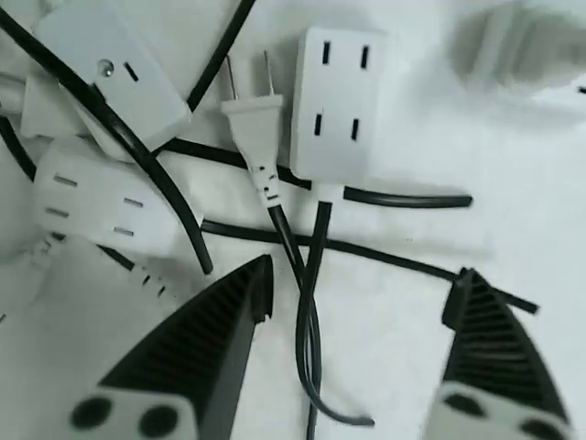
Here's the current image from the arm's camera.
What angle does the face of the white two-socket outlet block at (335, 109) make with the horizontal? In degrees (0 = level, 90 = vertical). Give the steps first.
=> Normal (right, down, forward): (-0.02, 0.31, -0.95)
Up: (-0.04, 0.31, -0.95)
Result: 1°
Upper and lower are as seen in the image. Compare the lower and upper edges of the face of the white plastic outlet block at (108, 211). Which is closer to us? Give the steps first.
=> Normal (right, down, forward): (0.12, 0.39, -0.91)
Result: The upper edge
